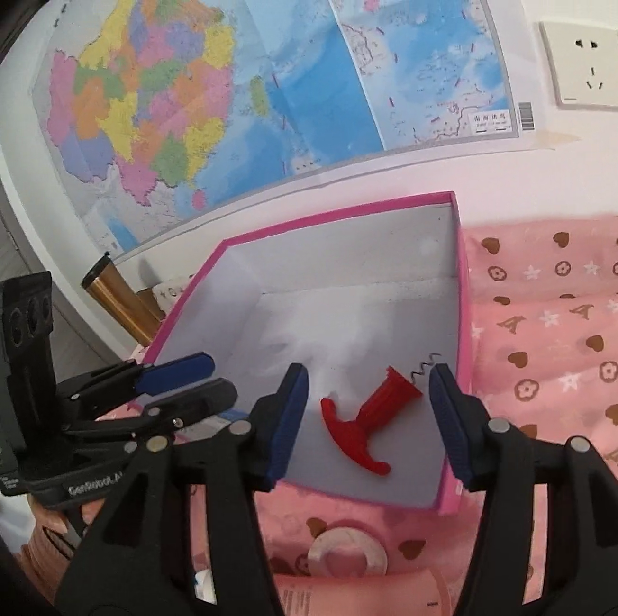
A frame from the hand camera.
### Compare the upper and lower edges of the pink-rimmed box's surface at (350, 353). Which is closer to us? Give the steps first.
Normal (right, down, forward): x=-0.46, y=-0.64, z=-0.62
Result: The lower edge.

